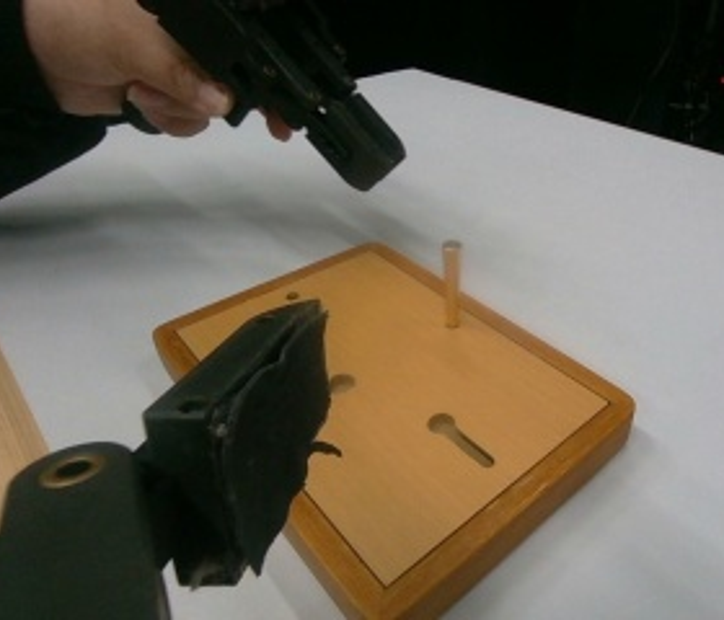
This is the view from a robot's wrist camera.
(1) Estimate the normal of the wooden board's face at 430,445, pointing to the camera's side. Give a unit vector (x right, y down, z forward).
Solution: (-0.11, -0.81, -0.57)
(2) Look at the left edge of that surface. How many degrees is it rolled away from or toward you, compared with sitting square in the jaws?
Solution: 0°
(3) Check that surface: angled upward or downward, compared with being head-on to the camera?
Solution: Up
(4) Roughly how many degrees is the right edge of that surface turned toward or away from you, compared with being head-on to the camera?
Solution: 4° toward
